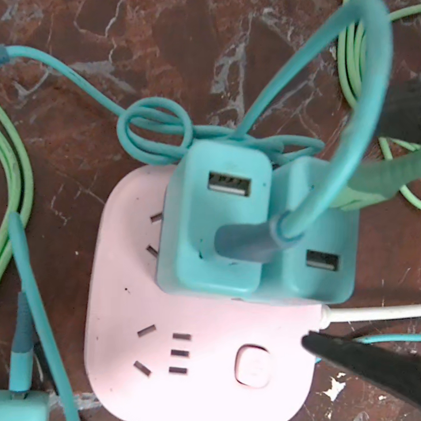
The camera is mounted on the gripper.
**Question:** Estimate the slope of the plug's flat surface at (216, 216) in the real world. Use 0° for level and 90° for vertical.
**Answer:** 2 degrees.

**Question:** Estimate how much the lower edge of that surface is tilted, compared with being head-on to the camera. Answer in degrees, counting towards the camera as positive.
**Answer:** 11

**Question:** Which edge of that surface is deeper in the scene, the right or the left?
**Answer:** The right edge.

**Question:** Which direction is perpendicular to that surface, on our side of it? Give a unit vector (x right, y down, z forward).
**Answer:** [0.28, -0.19, -0.94]

